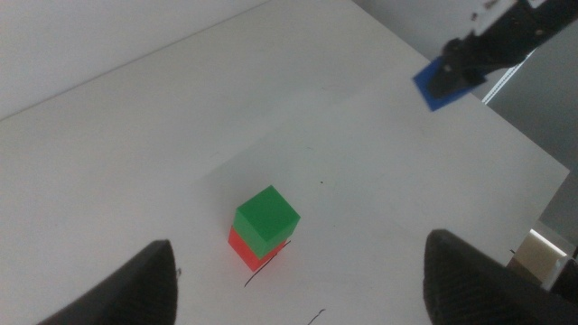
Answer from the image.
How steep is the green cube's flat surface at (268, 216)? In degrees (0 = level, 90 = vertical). 3°
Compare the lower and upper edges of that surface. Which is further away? Upper
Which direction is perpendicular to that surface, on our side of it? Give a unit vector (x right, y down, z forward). [0.16, -0.51, -0.85]
